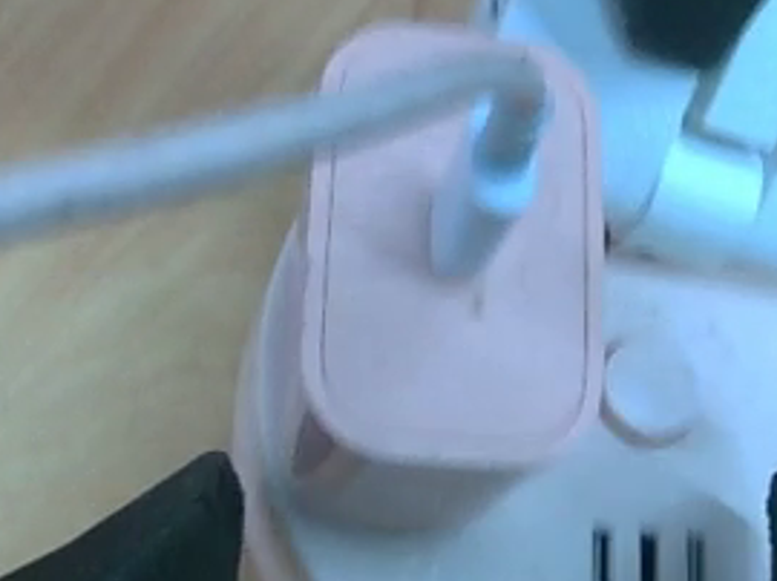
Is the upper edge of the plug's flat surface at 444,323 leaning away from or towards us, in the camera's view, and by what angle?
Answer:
16 degrees away from us
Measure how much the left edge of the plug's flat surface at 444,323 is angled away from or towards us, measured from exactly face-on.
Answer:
5 degrees towards us
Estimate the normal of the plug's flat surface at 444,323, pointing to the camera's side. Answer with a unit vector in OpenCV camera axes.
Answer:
(0.04, -0.30, -0.95)
